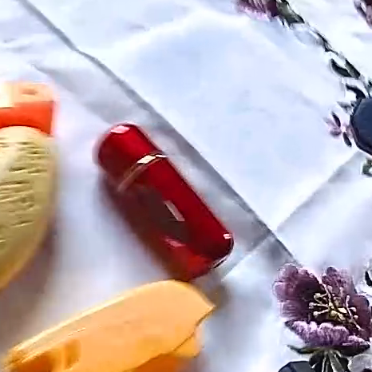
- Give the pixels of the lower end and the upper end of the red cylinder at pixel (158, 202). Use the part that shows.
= (210, 272) and (104, 133)
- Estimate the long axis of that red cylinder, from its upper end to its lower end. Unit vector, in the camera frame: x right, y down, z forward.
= (0.60, 0.77, -0.21)
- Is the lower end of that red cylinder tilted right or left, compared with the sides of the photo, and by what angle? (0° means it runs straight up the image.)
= 37° right
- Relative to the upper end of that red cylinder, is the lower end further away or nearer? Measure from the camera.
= Nearer
